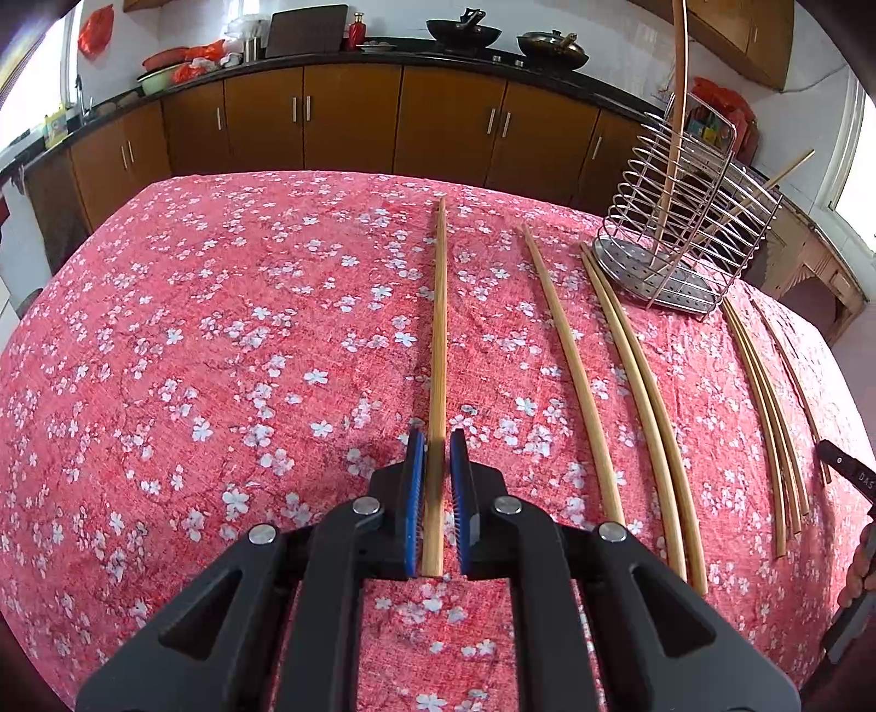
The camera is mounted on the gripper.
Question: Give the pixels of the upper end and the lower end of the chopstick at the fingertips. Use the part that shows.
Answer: (x=443, y=196) and (x=431, y=576)

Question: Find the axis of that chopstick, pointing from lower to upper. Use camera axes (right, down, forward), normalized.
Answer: (0.02, -0.77, 0.63)

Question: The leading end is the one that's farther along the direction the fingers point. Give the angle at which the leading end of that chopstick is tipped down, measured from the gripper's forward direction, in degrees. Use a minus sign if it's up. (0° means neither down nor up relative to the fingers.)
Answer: -35

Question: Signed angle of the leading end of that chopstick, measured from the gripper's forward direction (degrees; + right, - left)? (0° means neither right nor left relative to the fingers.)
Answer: 2

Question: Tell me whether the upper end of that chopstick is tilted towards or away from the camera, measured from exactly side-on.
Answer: Away from the camera.

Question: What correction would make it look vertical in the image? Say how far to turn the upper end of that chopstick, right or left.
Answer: Turn it left by 2 degrees.

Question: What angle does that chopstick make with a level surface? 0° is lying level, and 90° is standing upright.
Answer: 0 degrees.

